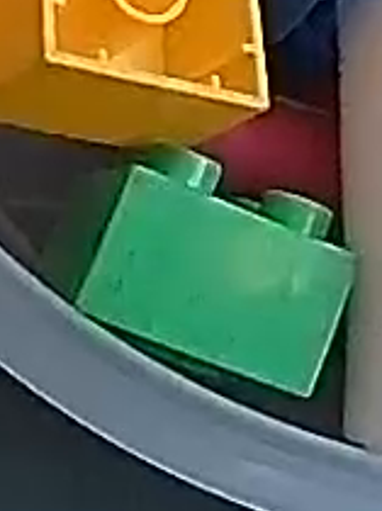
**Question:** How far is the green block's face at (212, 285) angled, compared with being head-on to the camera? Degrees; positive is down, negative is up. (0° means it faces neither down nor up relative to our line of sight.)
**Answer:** 1

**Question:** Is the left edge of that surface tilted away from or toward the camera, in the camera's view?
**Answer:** Toward.

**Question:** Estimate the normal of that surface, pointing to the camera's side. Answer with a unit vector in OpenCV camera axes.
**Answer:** (0.29, -0.01, -0.96)

